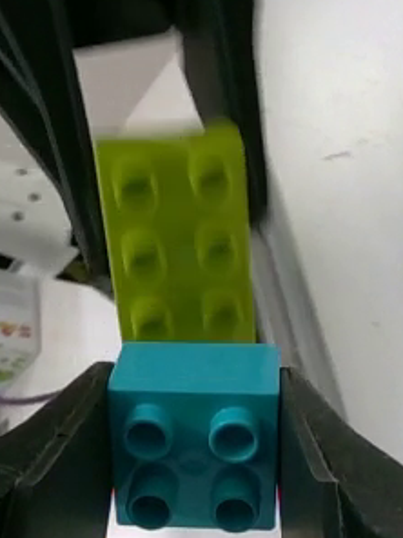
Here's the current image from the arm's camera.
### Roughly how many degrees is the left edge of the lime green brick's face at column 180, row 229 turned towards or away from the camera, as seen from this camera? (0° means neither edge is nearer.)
towards the camera by 2°

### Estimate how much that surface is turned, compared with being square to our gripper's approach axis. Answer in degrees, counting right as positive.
6

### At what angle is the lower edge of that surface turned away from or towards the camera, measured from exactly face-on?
away from the camera by 13°

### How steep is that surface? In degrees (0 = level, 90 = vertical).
66°

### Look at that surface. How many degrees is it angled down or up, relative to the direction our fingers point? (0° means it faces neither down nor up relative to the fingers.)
up by 33°

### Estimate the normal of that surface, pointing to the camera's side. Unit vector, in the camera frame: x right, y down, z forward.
x=0.06, y=0.27, z=-0.96

